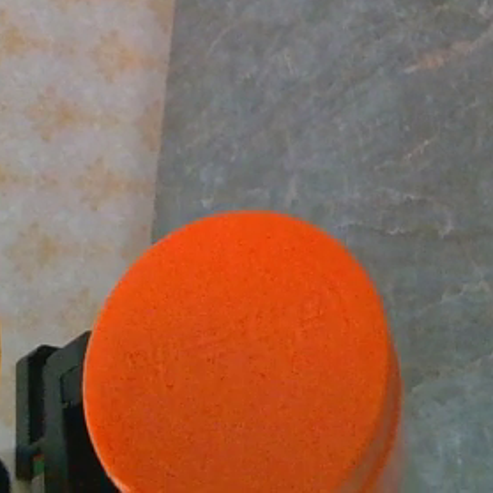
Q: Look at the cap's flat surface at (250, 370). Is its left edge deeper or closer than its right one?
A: Deeper
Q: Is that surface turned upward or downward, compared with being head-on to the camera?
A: Upward
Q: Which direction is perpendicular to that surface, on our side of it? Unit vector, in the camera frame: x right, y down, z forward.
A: x=-0.18, y=-0.41, z=-0.90
